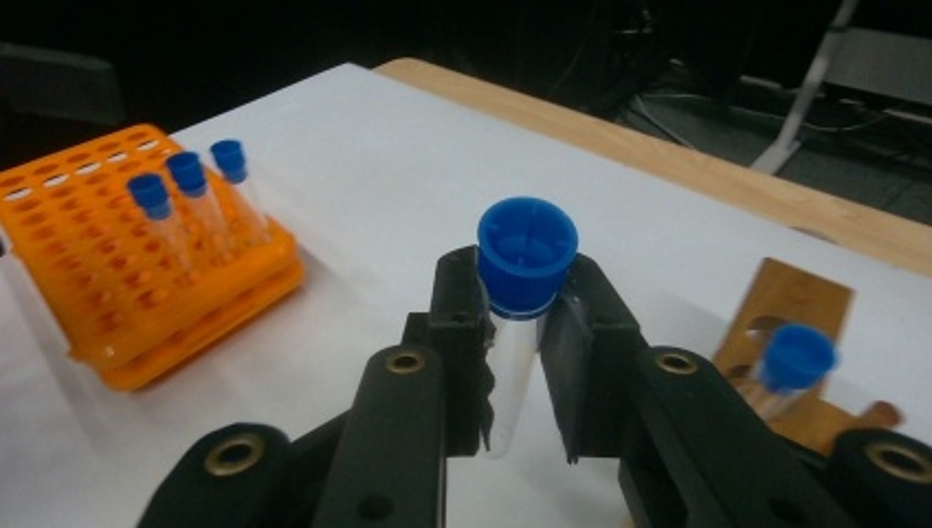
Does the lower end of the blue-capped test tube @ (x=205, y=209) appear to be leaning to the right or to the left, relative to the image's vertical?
right
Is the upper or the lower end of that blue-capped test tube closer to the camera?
upper
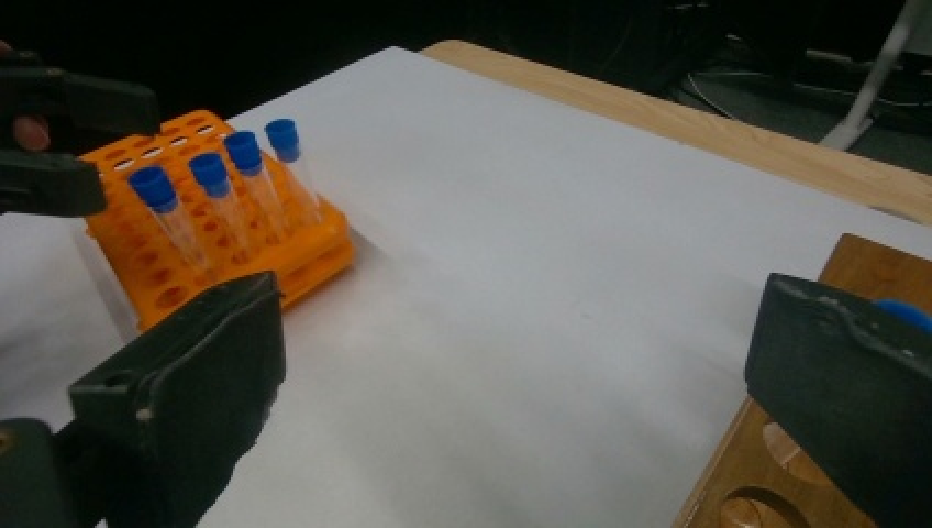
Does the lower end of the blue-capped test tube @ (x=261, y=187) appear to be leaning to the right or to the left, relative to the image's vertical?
right
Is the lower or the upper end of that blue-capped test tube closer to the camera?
upper
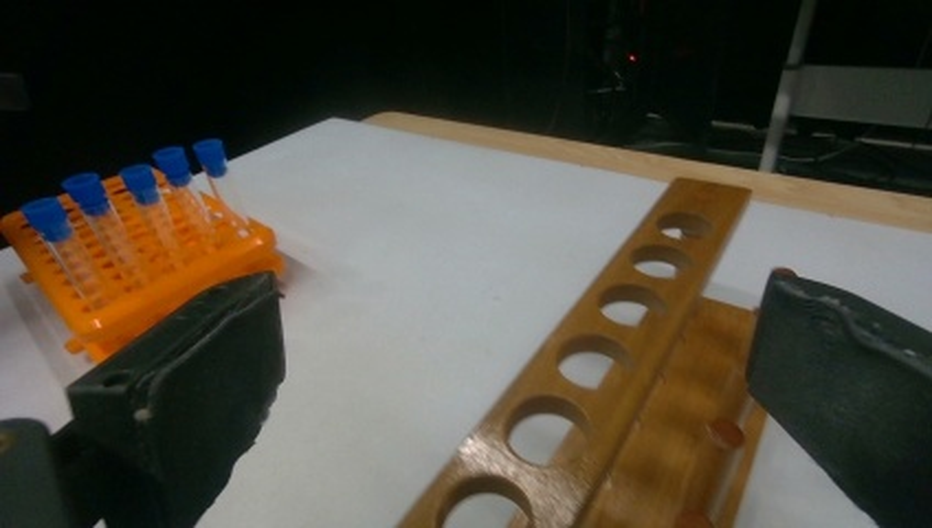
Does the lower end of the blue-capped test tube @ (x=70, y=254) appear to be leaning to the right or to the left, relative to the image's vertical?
right
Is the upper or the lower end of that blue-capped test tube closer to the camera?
upper
